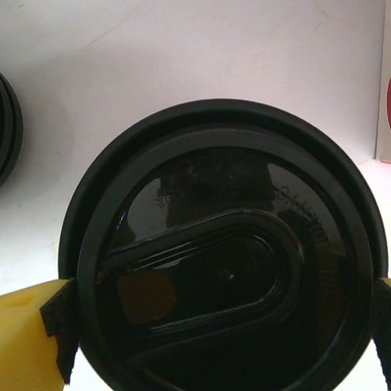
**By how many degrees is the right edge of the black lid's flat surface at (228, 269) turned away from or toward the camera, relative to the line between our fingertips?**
2 deg away

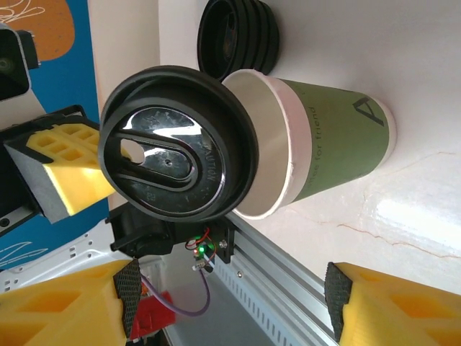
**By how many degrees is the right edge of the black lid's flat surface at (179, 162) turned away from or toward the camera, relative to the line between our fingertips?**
22 deg toward

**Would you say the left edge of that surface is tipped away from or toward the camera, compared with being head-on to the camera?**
away

